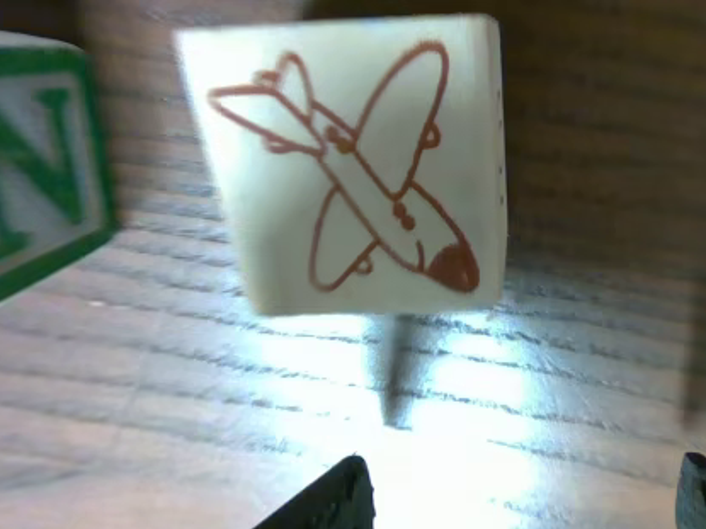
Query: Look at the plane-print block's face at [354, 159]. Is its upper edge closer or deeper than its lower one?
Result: Closer.
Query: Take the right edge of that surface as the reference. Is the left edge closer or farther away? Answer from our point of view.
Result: Farther away.
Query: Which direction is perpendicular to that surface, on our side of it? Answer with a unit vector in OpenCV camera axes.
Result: [-0.26, 0.35, -0.90]
